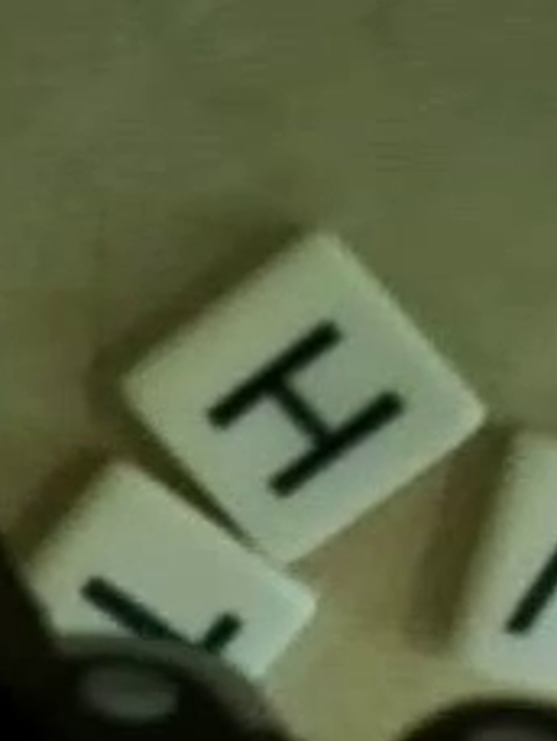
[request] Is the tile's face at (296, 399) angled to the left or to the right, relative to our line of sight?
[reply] Right.
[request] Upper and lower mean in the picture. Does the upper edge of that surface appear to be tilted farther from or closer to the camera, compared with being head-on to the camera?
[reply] Closer.
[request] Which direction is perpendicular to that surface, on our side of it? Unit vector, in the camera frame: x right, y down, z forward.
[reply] [0.19, 0.28, -0.94]
